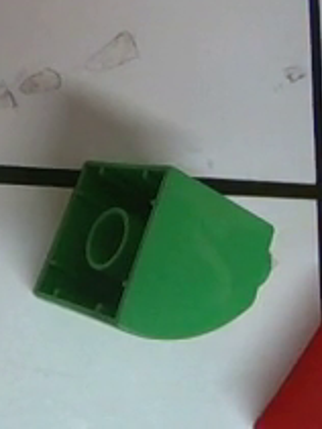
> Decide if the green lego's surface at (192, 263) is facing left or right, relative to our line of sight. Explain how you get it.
Normal (right, down, forward): x=0.60, y=0.07, z=-0.79
Result: right
